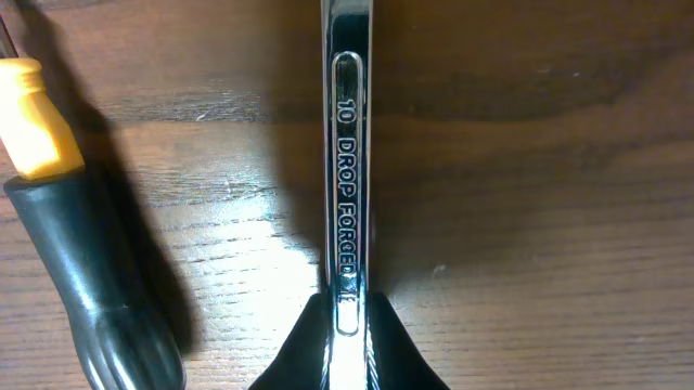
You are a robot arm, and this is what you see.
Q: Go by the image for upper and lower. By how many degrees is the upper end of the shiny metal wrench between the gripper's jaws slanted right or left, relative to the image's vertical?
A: 1 degree left
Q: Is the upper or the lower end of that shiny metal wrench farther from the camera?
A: the lower end
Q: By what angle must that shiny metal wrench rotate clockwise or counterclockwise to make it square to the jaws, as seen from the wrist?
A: turn it 1 degree clockwise
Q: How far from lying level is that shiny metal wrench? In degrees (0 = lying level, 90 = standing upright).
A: 4 degrees
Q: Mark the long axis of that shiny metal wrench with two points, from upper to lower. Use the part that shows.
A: <343, 0> and <348, 389>
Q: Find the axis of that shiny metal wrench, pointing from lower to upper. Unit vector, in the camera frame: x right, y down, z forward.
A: (-0.01, -0.94, -0.35)
